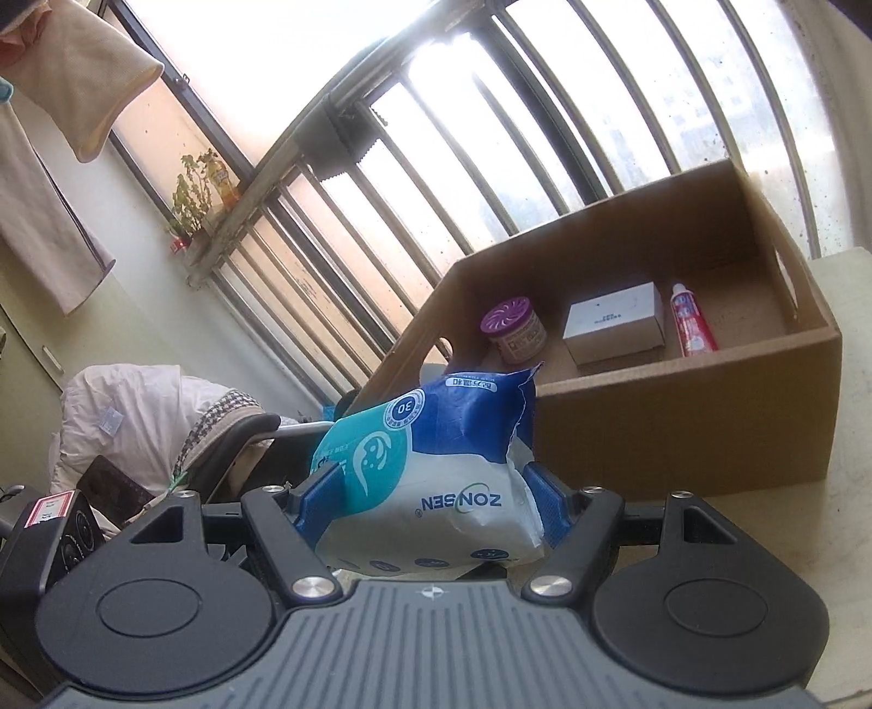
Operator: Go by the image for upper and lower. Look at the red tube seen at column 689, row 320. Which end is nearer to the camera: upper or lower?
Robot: lower
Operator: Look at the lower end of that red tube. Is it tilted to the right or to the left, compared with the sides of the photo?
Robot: right
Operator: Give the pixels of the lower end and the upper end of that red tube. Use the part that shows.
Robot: column 701, row 356 and column 675, row 283
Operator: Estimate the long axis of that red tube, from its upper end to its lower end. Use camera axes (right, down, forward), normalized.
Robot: x=-0.26, y=0.66, z=-0.70
